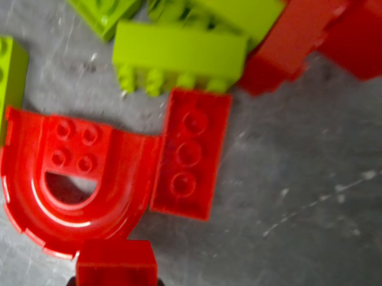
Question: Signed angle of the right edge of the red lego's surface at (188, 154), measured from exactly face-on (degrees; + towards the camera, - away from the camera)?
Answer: -15

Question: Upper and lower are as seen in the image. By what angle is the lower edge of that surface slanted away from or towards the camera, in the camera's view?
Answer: 0 degrees.

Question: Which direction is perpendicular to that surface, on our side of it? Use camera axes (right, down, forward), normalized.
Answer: x=0.26, y=-0.05, z=-0.96

